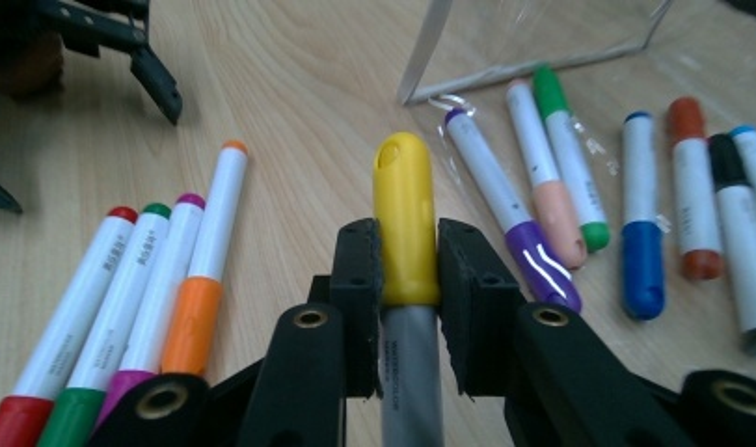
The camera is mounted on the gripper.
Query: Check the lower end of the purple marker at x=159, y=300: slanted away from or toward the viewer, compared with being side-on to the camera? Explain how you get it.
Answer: Ends: lower x=115, y=425; upper x=197, y=194
Axis, upper to lower (right, down, forward): (0.00, 0.79, -0.61)
Result: toward
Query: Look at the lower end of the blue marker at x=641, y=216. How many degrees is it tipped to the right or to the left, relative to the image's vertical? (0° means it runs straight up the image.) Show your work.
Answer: Ends: lower x=645, y=319; upper x=637, y=112
Result: 2 degrees right
